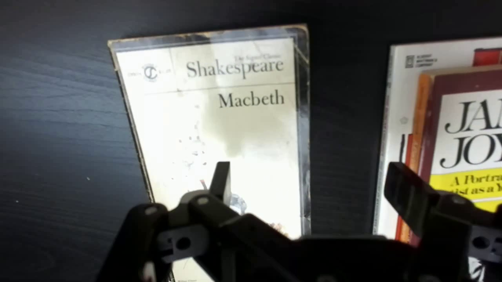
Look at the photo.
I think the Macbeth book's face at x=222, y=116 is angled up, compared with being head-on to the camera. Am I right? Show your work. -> Normal (right, down, forward): [0.04, 0.38, -0.92]
Result: nope
